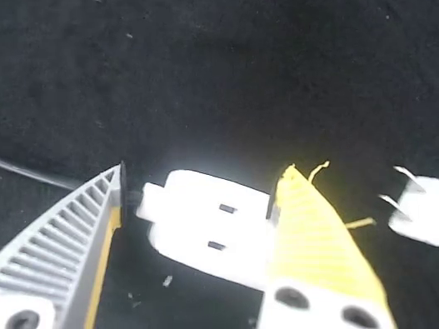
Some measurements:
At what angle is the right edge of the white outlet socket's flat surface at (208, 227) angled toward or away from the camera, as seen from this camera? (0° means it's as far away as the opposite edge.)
away by 7 degrees
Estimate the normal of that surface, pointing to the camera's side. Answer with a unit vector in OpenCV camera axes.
[0.15, -0.11, -0.98]
